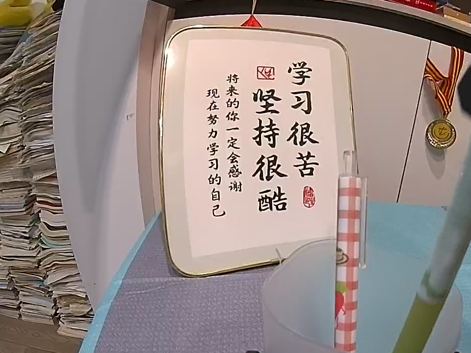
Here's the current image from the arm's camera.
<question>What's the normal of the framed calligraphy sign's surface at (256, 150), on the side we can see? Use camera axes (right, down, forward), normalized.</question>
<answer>x=0.17, y=-0.16, z=-0.97</answer>
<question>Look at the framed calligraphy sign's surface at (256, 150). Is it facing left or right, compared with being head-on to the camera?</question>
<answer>Right</answer>
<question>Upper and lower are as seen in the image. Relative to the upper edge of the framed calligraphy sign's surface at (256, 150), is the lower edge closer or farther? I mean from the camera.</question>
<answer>Closer</answer>
